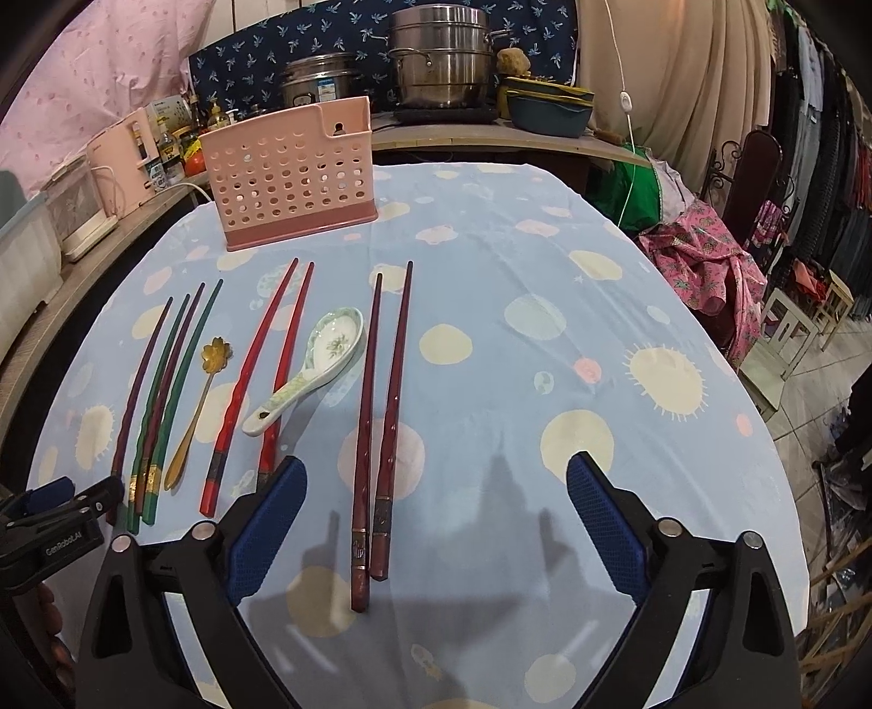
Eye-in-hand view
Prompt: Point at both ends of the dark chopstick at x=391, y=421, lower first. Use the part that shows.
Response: x=378, y=580 and x=410, y=261

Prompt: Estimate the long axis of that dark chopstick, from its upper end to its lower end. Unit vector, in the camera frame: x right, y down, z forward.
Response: (-0.01, 0.74, -0.68)

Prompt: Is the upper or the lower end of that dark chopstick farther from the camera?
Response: the upper end

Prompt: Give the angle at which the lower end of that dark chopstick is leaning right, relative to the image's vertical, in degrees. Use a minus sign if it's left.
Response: -6

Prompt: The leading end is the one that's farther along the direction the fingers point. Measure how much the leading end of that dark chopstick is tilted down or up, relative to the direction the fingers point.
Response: up by 35°

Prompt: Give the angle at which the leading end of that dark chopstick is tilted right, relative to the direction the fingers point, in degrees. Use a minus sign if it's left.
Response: 1

